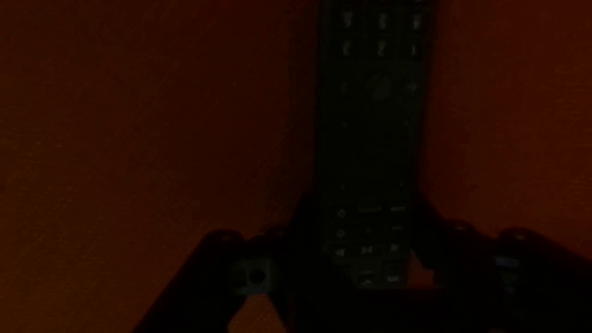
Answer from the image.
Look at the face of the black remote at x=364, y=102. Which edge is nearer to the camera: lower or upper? The upper edge
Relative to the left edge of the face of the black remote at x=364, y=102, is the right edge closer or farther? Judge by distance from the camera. Farther
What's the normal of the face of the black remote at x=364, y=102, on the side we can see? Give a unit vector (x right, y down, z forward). (0.13, 0.31, -0.94)
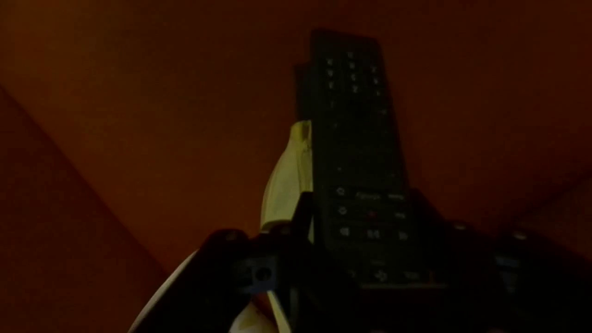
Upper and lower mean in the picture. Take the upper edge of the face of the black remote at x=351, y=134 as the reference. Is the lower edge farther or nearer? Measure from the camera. Nearer
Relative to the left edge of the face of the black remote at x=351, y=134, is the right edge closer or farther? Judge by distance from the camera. Farther
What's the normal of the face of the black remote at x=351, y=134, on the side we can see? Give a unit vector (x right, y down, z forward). (0.11, -0.47, -0.88)
